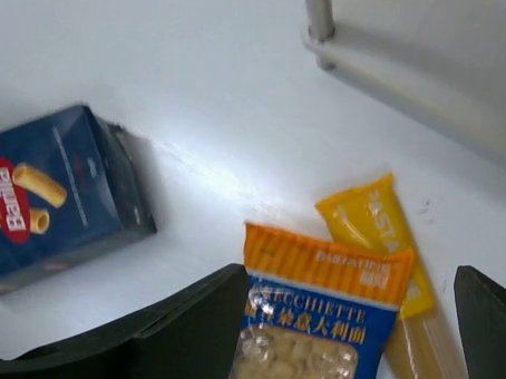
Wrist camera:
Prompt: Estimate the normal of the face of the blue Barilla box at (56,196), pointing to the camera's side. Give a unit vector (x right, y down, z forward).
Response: [-0.25, -0.17, -0.95]

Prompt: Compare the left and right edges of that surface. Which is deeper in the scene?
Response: the left edge

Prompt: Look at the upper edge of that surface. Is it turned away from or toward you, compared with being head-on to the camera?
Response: away from me

